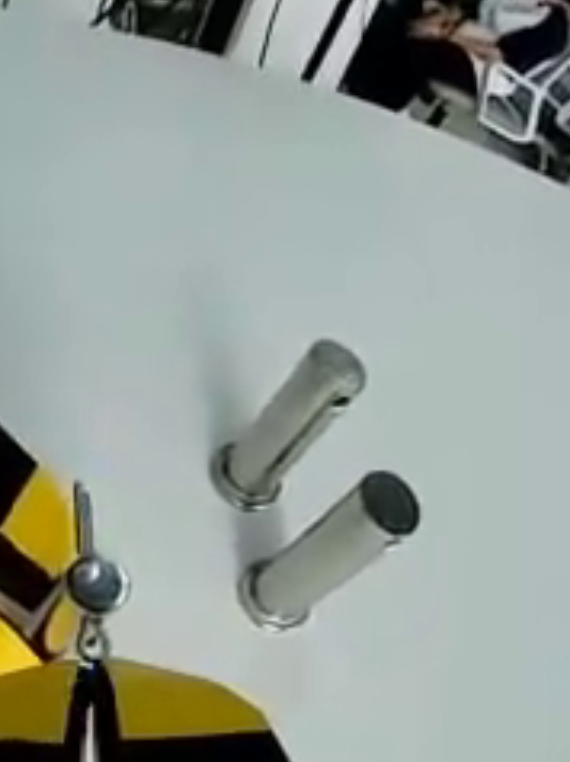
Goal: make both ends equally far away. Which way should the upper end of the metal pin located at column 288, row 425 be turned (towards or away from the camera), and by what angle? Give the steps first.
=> Ends: upper column 351, row 351; lower column 223, row 498
Axis, lower to upper (right, down, forward): x=0.49, y=-0.61, z=-0.62
Result: Turn it 42 deg away from the camera
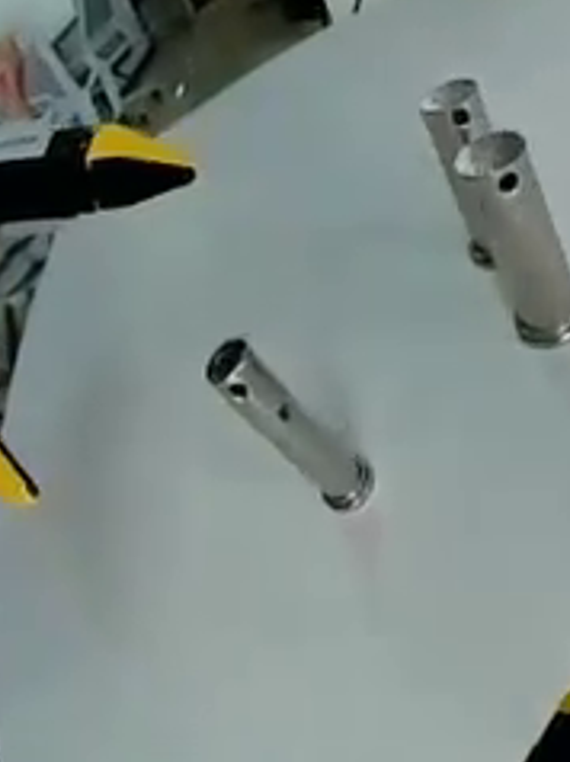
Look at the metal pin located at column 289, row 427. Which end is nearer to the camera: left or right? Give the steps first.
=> Ends: right column 367, row 499; left column 216, row 350
Axis, left to right (right, down, forward): x=0.55, y=0.55, z=0.63
Result: Left
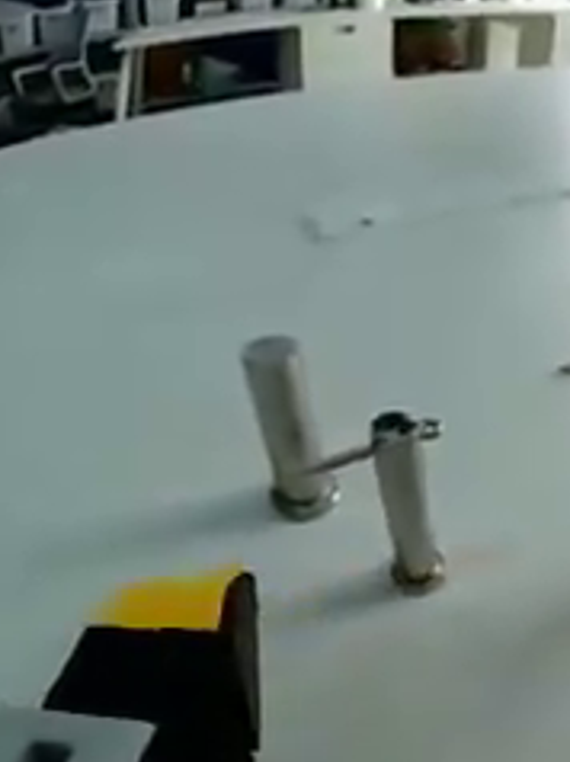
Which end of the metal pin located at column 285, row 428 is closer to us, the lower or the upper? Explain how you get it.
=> Ends: upper column 265, row 336; lower column 309, row 518
Axis, lower to upper (right, down, forward): x=-0.17, y=-0.84, z=-0.52
Result: Upper
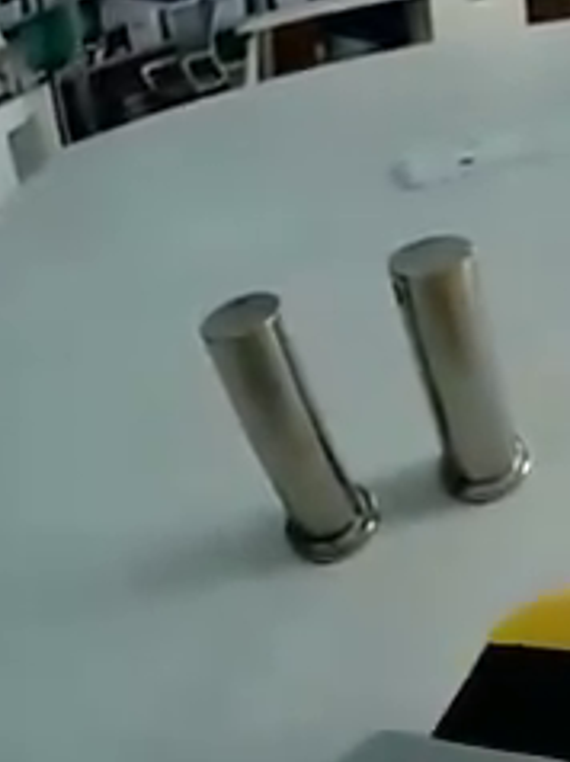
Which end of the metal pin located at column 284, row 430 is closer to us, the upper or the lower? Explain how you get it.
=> Ends: upper column 230, row 300; lower column 349, row 554
Axis, lower to upper (right, down, forward): x=-0.34, y=-0.80, z=-0.49
Result: Upper
